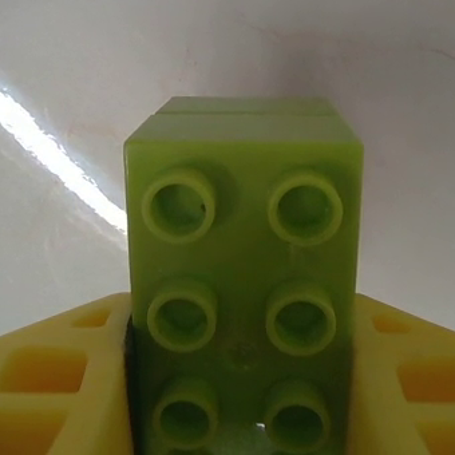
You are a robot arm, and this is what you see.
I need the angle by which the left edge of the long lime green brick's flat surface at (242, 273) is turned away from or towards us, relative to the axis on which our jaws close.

Away from us by 2 degrees

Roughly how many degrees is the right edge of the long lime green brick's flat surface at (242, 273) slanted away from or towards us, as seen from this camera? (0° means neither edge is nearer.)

Towards us by 2 degrees

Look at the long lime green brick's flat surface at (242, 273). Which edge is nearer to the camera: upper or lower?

The upper edge

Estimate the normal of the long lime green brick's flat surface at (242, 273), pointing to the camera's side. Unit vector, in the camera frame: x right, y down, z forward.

[-0.05, 0.33, -0.94]

